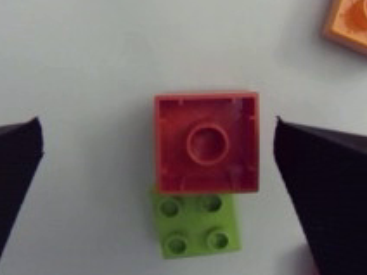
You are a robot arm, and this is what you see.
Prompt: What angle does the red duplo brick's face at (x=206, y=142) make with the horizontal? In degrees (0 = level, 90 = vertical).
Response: 9 degrees.

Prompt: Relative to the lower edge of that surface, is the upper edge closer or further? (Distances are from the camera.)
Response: Closer.

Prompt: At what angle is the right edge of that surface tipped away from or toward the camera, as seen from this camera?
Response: 3 degrees away.

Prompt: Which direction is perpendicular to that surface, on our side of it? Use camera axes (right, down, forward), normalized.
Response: [0.00, 0.14, -0.99]

